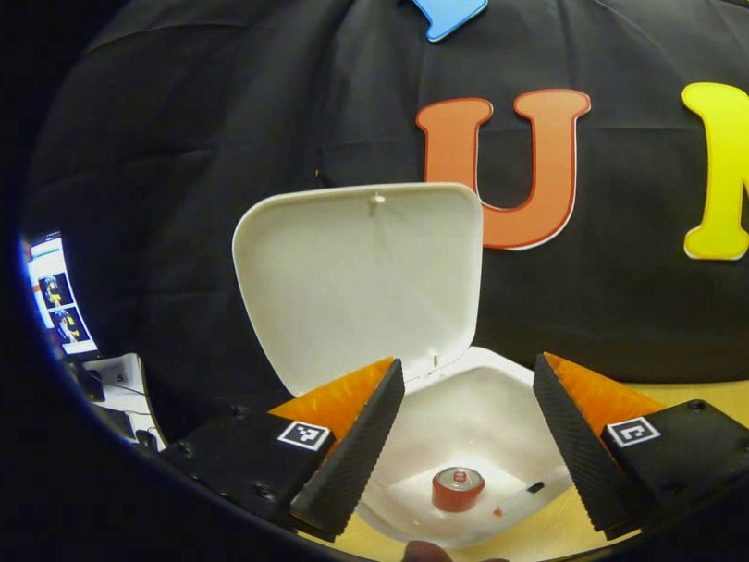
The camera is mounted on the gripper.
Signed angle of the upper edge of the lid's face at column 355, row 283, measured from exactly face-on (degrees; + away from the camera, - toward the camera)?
-22
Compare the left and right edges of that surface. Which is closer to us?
Left
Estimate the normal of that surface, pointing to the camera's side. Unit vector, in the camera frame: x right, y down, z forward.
x=0.44, y=0.33, z=-0.83
